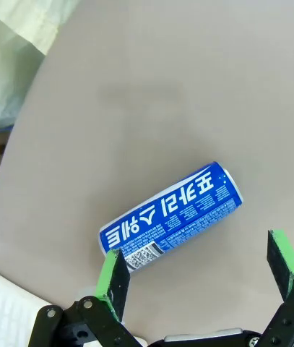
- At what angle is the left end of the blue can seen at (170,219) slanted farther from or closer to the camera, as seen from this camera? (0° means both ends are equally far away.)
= Farther from the camera by 5°.
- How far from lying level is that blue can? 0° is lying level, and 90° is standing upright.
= 2°.
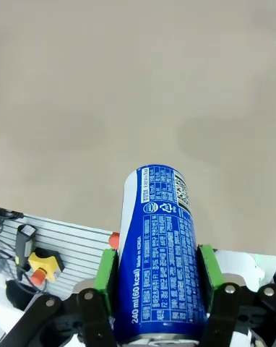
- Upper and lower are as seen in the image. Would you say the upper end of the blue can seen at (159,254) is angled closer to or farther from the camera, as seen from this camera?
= Farther from the camera.
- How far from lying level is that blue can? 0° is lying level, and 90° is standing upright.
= 77°.
